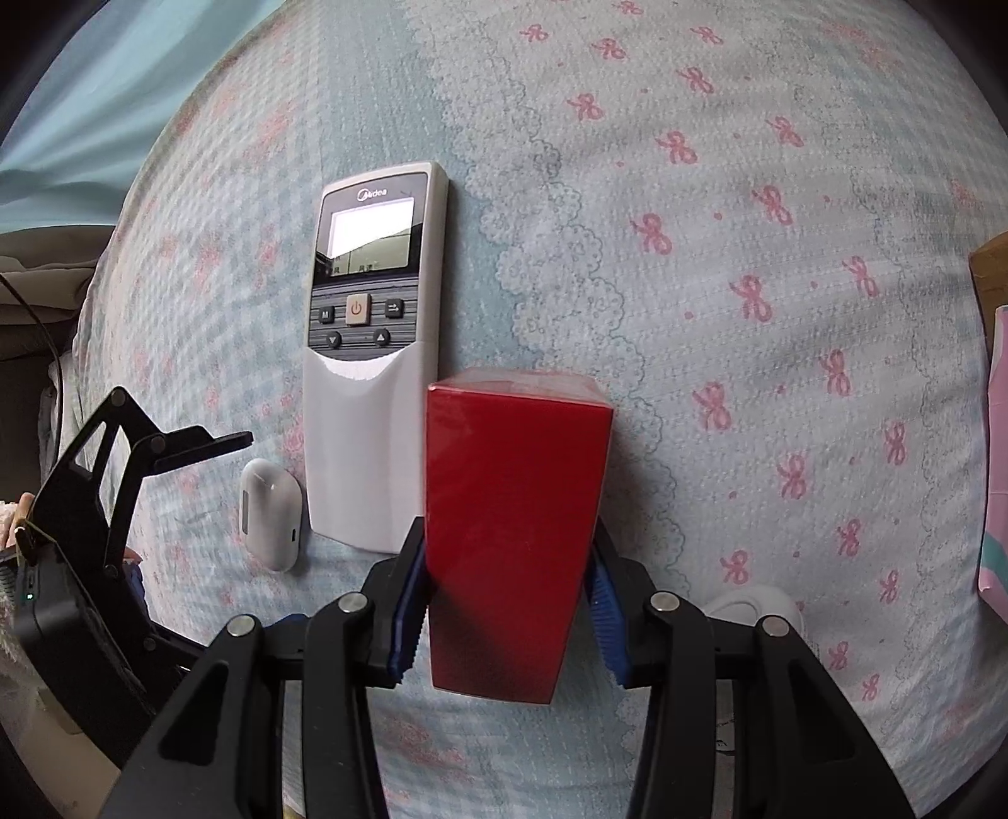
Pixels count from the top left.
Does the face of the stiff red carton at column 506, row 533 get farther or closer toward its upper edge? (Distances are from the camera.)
Closer
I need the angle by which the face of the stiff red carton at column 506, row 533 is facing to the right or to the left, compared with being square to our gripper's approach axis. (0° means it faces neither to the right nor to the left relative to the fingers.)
Left by 6 degrees
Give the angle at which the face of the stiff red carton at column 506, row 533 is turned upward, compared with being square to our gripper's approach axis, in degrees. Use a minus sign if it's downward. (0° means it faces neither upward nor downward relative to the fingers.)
1
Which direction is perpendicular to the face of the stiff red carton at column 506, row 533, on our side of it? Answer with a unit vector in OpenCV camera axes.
[-0.11, 0.19, -0.97]
